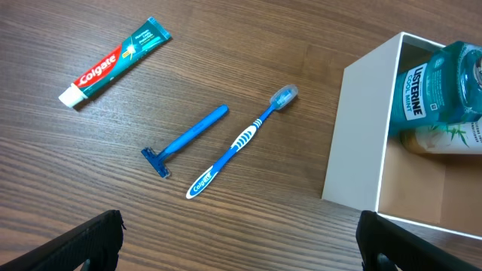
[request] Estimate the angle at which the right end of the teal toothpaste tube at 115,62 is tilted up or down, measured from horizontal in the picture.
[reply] 39° up
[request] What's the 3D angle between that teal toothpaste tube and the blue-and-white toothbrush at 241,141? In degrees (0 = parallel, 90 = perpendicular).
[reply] 5°
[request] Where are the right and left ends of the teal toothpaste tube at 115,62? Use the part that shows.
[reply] 162,24 and 65,104
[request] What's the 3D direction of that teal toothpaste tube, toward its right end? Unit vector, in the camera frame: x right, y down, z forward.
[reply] x=0.65, y=-0.71, z=0.27
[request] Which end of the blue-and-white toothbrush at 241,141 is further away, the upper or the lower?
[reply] The upper end
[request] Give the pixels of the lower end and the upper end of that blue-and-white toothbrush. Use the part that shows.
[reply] 187,198 and 293,84
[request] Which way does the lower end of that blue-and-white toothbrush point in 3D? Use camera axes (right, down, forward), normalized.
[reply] x=-0.67, y=0.72, z=-0.19
